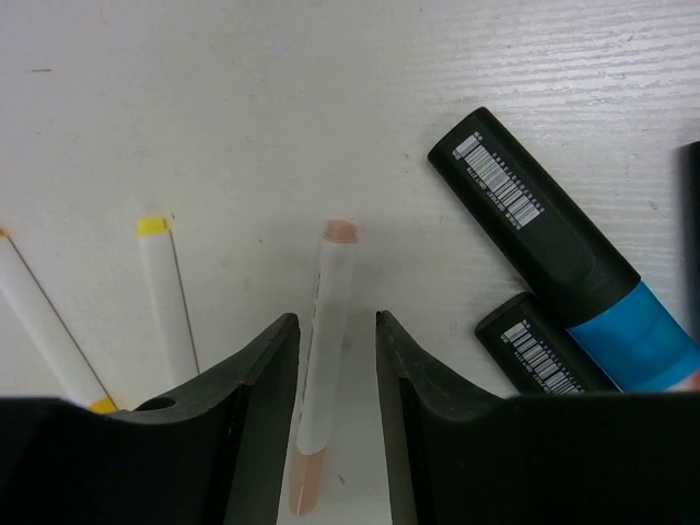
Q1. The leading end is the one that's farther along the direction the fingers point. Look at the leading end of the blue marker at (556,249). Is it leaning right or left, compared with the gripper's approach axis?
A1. Left

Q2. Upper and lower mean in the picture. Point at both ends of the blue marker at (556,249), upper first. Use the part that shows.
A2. (450,130) and (681,391)

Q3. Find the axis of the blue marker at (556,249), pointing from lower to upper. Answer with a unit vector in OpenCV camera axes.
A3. x=-0.65, y=-0.76, z=0.07

